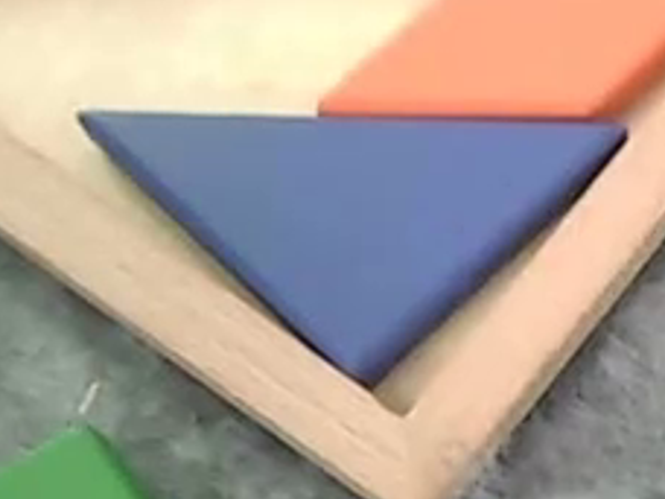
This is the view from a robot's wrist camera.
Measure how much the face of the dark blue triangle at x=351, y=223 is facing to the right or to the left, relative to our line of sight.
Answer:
left by 10 deg
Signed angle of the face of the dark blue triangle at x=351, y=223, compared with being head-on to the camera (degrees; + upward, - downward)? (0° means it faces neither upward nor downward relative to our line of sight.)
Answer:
26
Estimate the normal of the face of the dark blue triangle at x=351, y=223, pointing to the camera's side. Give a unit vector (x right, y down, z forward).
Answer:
(-0.17, -0.42, -0.89)
